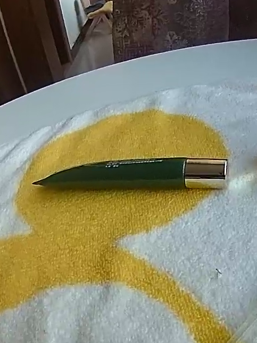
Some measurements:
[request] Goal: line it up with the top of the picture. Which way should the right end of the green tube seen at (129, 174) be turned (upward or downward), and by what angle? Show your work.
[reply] Ends: right (226, 173); left (33, 181)
Result: Turn it 2° downward.
